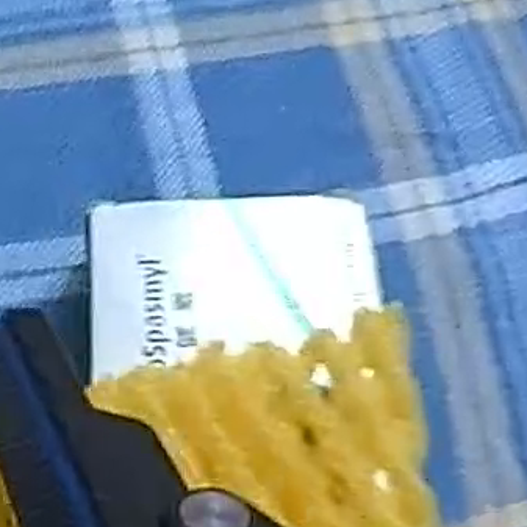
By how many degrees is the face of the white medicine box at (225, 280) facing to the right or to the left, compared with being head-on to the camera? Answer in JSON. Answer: {"direction": "right", "degrees": 10}
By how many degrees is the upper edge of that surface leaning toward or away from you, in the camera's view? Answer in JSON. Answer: {"direction": "away", "degrees": 26}
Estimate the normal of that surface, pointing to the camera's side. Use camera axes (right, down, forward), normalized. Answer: x=0.19, y=-0.45, z=-0.87
